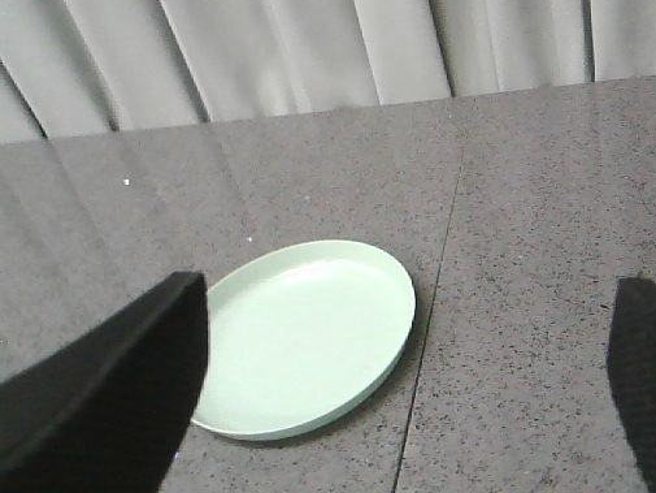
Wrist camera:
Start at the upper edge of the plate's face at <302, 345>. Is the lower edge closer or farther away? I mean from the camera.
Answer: closer
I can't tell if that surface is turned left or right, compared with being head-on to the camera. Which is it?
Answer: left
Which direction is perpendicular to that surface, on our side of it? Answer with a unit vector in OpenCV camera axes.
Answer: [-0.26, -0.78, -0.57]
